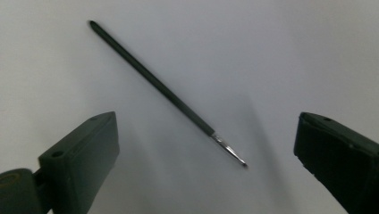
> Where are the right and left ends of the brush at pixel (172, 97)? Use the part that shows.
(247, 166) and (89, 21)
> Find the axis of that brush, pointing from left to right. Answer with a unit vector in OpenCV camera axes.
[0.73, 0.67, 0.08]
